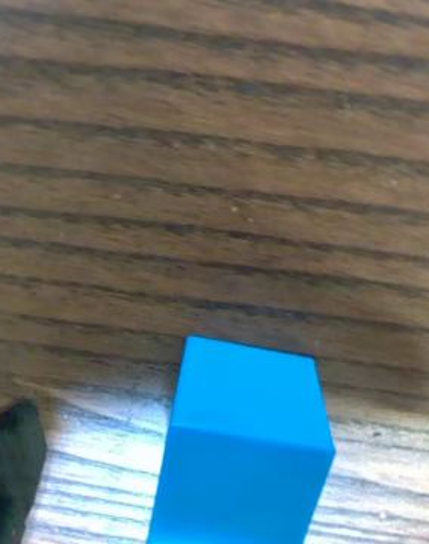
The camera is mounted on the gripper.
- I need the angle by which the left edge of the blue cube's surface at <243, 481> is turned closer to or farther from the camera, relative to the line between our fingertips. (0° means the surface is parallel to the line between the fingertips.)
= 0°.
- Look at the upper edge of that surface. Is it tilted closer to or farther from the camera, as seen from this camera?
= Closer.
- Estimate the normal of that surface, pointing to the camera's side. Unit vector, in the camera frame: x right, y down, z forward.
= x=-0.08, y=0.35, z=-0.93
